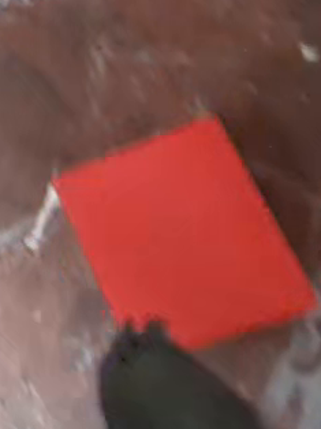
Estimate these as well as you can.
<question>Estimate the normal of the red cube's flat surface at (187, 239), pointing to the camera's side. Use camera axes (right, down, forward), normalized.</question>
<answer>(-0.06, 0.05, -1.00)</answer>
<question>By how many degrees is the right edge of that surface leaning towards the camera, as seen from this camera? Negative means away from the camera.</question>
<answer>2</answer>
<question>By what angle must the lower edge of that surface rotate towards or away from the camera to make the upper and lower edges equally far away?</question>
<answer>turn it 4 degrees towards the camera</answer>
